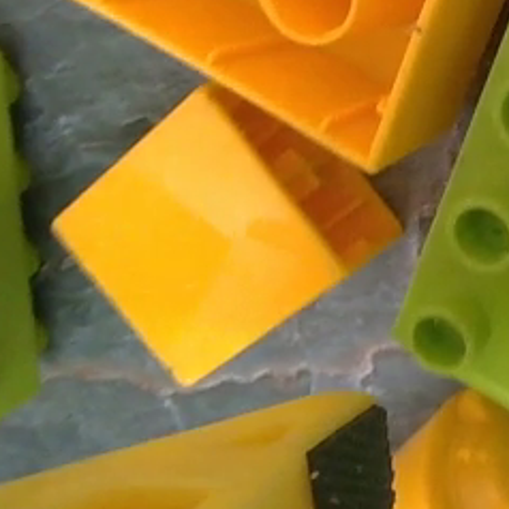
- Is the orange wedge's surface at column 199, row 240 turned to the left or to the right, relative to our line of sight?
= to the left
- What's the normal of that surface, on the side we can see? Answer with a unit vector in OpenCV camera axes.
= [-0.61, 0.40, -0.68]
